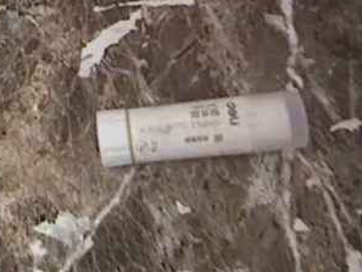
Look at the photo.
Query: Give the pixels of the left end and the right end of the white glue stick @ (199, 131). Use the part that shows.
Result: (98, 140) and (307, 120)
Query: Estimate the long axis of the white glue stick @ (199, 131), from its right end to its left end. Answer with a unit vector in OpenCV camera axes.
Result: x=-0.99, y=0.11, z=-0.01
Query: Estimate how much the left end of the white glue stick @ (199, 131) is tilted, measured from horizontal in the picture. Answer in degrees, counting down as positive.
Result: 5
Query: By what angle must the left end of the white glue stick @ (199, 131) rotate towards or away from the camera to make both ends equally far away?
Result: Turn it away from the camera by 2 degrees
